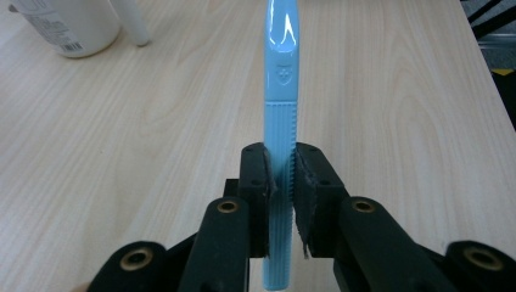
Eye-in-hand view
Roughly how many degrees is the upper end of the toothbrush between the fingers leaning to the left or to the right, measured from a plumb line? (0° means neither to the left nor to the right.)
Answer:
2° right.
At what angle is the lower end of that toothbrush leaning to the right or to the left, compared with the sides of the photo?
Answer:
0°.
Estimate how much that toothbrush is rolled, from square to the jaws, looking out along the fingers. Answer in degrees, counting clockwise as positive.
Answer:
-2
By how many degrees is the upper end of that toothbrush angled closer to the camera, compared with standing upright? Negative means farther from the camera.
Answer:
-39
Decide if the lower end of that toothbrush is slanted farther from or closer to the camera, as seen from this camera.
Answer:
Farther.
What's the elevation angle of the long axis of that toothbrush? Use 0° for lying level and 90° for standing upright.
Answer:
51°.
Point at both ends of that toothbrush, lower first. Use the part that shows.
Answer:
(281, 291) and (281, 0)
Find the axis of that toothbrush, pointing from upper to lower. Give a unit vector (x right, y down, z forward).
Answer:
[0.03, 0.95, 0.31]
